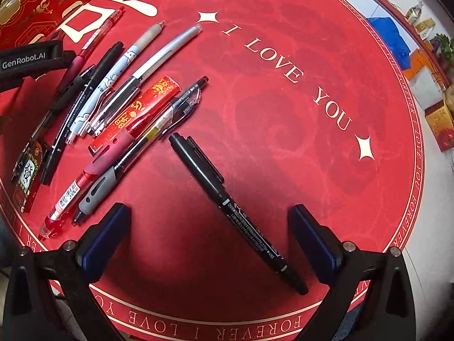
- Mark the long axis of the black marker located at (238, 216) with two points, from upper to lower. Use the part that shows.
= (173, 133) and (304, 295)
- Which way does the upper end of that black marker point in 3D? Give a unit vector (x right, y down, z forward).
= [-0.62, -0.78, 0.04]
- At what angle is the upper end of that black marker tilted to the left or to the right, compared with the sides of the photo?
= Left by 39°.
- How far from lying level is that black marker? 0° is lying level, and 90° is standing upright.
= 1°.
